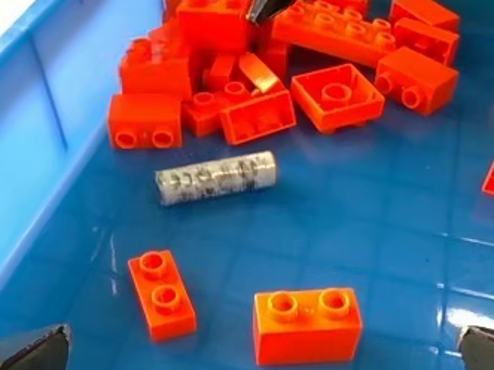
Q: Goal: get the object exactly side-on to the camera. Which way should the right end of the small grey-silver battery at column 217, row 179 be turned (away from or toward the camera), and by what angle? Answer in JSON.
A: {"turn": "toward", "degrees": 7}
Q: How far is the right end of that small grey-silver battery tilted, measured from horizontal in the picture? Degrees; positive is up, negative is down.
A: 12
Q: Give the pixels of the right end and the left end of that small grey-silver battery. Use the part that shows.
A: column 276, row 167 and column 158, row 191
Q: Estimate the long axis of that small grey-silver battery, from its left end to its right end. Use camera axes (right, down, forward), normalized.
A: x=0.97, y=-0.19, z=0.17
